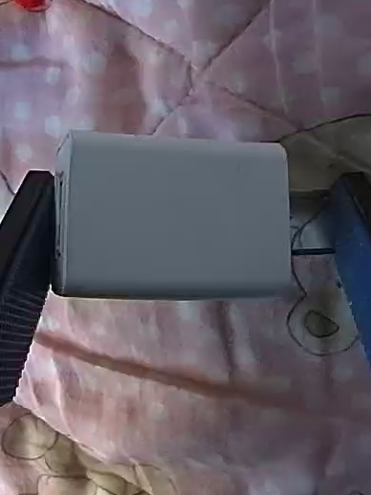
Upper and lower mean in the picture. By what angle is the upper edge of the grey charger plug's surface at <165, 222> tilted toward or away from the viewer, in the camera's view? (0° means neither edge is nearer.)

6 degrees away

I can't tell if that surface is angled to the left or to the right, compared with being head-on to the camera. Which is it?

right

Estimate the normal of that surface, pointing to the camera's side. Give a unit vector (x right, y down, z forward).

x=0.26, y=-0.06, z=-0.97

